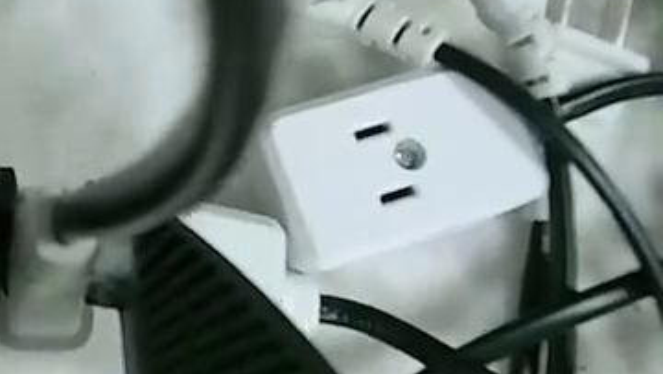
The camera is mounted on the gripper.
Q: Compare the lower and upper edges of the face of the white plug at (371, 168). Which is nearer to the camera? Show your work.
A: Normal (right, down, forward): (0.31, -0.20, -0.93)
Result: the lower edge
